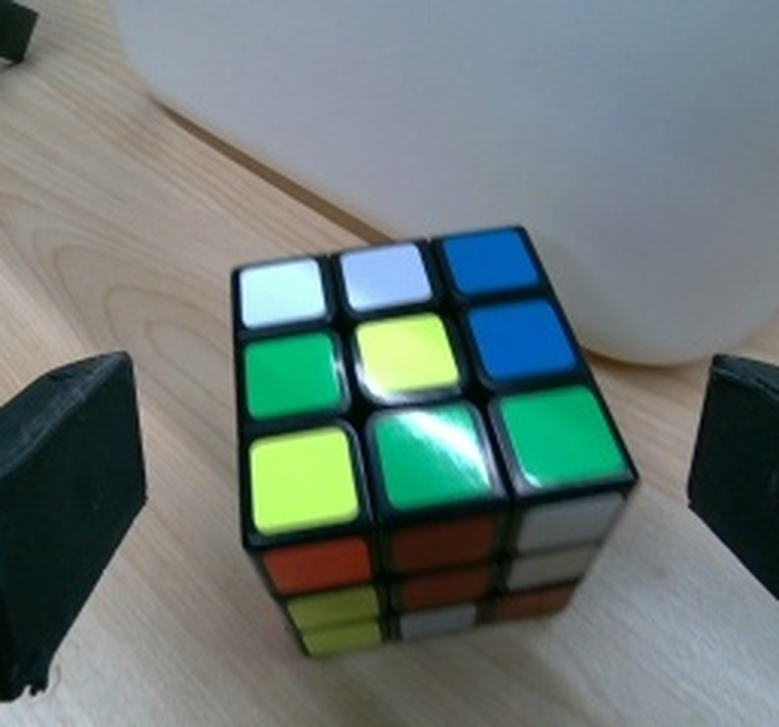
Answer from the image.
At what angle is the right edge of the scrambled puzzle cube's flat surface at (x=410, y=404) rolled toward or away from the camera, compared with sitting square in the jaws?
Toward the camera by 4°.
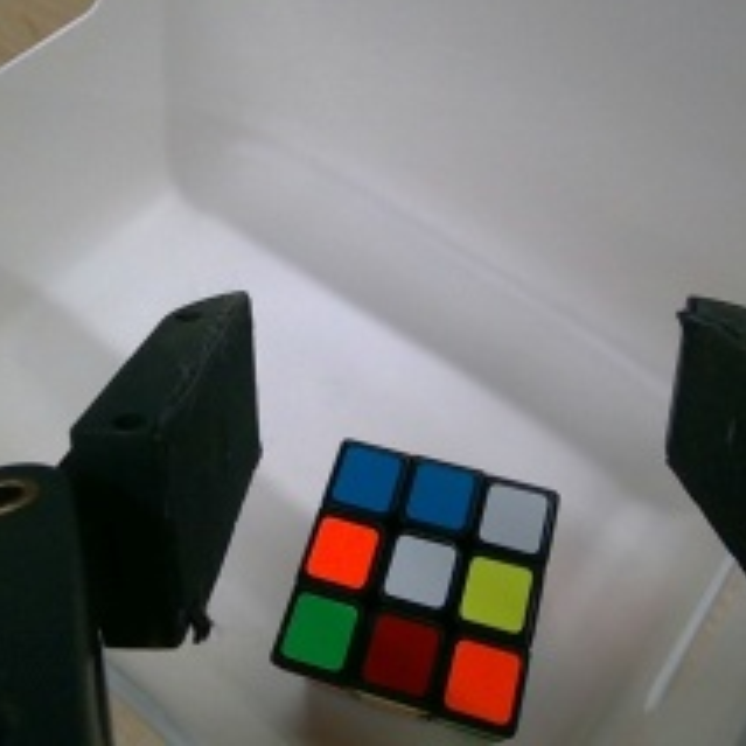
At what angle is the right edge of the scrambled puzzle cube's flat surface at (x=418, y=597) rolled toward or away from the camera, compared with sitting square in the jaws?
Toward the camera by 1°.
